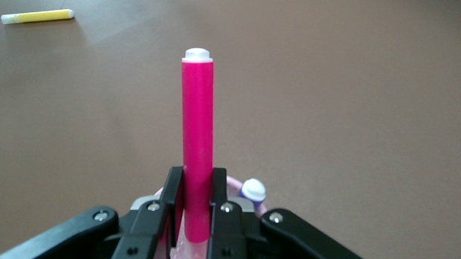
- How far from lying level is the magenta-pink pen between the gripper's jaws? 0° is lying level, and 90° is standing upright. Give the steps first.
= Ends: upper (x=197, y=48); lower (x=198, y=242)
Axis, lower to upper (right, down, forward): x=0.02, y=-0.95, z=-0.30
Up: x=-0.06, y=-0.53, z=-0.85
Result: 49 degrees
